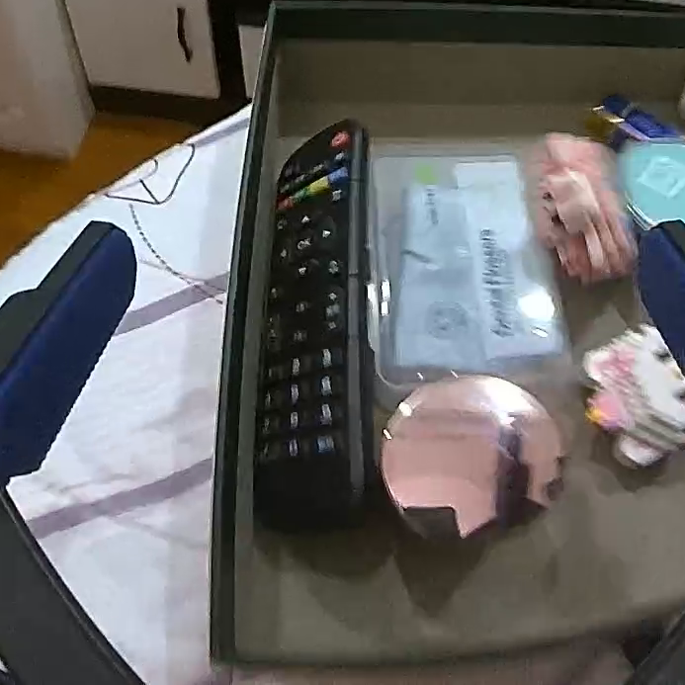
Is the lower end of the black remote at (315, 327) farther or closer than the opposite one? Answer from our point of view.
Closer.

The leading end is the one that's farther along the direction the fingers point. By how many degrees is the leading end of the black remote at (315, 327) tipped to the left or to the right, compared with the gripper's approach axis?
2° left.

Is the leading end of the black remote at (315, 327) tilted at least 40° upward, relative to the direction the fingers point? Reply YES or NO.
NO

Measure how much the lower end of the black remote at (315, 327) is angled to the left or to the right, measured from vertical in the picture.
2° left.

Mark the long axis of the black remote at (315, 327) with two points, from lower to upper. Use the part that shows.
(312, 532) and (324, 118)

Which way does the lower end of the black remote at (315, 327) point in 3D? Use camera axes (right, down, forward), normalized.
x=0.00, y=0.91, z=-0.41

